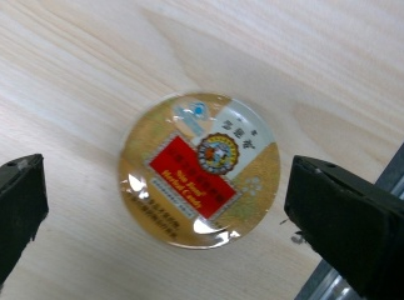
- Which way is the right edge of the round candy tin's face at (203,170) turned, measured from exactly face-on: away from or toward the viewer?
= away
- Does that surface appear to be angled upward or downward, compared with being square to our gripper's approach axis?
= up
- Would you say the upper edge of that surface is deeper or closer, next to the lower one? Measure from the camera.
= closer
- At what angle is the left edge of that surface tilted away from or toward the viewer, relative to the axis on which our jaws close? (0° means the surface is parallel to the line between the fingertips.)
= away by 2 degrees
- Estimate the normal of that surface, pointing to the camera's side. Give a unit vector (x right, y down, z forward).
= [0.19, 0.14, -0.97]
